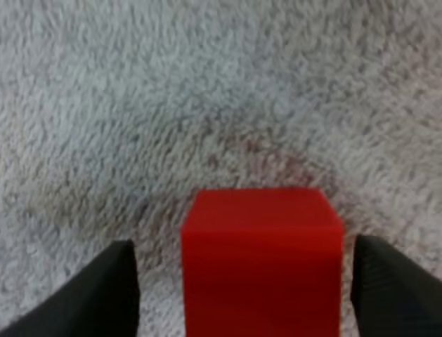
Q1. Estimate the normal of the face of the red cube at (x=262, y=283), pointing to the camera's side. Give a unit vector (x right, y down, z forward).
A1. x=-0.05, y=0.23, z=-0.97

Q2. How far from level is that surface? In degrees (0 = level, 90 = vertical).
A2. 3 degrees

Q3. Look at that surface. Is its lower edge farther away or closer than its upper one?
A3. farther away

